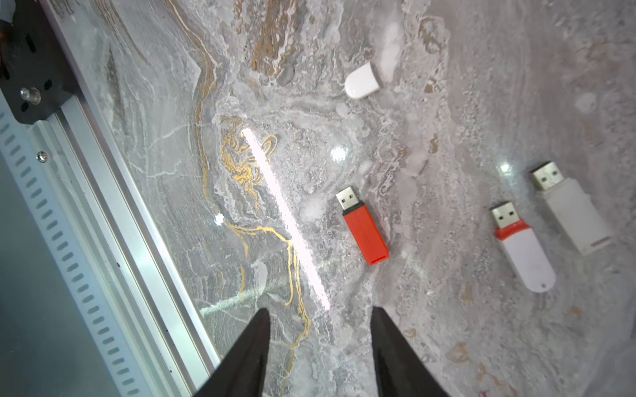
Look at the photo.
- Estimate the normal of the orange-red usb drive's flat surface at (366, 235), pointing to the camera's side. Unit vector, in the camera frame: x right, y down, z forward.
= x=-0.18, y=0.13, z=-0.97
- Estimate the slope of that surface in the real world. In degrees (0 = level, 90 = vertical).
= 1°.
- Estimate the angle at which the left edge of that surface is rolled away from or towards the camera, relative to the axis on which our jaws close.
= Away from the camera by 10°.
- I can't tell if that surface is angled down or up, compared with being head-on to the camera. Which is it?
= Down.
